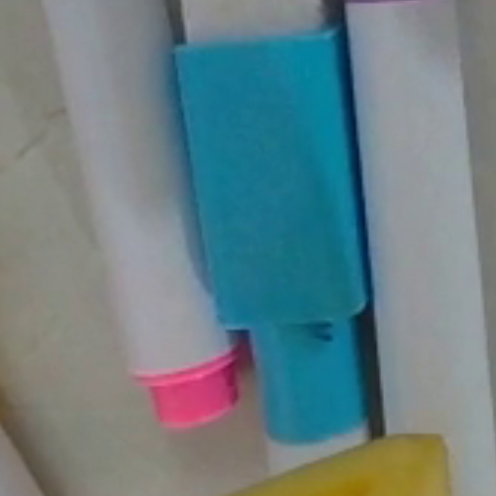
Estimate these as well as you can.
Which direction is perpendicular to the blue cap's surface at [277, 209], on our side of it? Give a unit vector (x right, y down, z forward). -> (-0.30, 0.28, -0.91)
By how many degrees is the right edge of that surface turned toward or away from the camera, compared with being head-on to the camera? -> 17 degrees toward.
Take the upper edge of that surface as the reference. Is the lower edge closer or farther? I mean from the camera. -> Farther.
